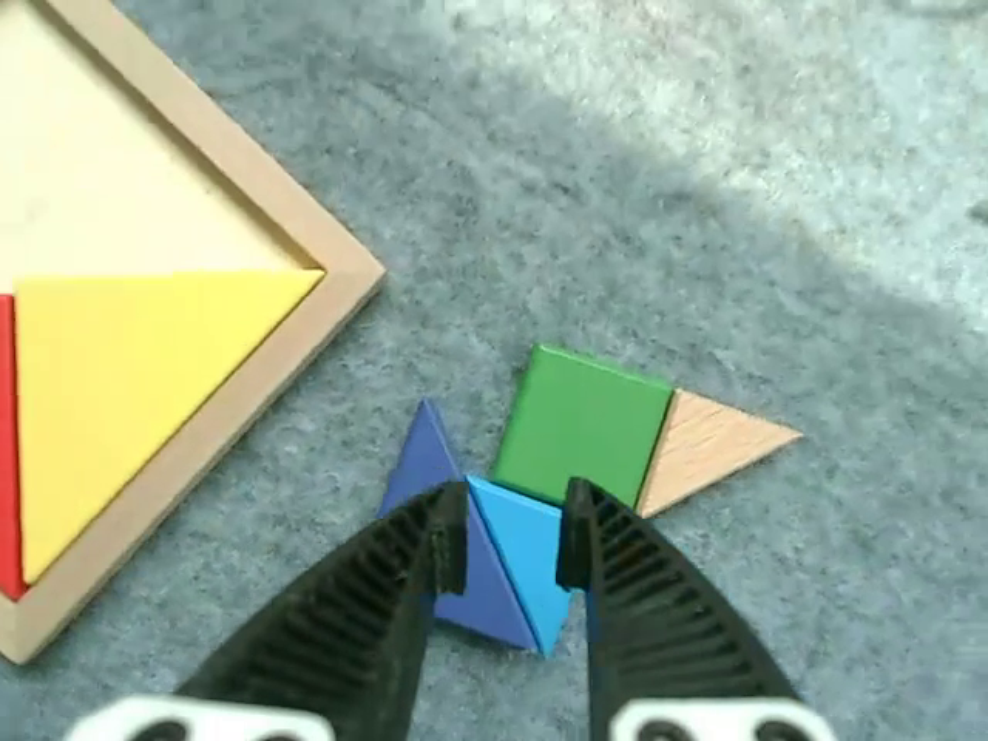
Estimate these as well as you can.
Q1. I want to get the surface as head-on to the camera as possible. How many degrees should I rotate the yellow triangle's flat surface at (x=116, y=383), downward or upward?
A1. 0°

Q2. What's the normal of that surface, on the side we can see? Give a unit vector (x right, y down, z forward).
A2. (0.06, -0.01, -1.00)

